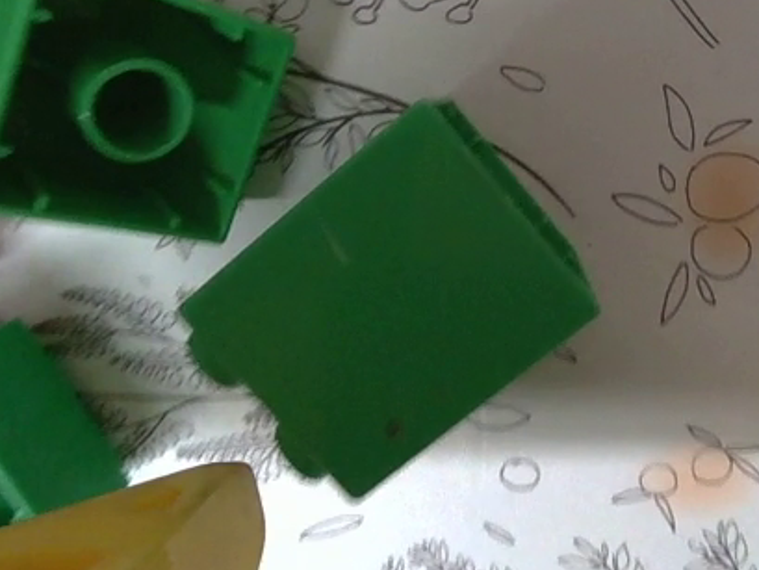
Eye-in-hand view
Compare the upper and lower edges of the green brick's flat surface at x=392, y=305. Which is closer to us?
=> Upper
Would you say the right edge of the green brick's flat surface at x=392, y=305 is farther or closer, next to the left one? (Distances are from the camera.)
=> Closer
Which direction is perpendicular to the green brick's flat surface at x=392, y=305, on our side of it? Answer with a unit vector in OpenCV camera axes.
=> x=-0.16, y=0.27, z=-0.95
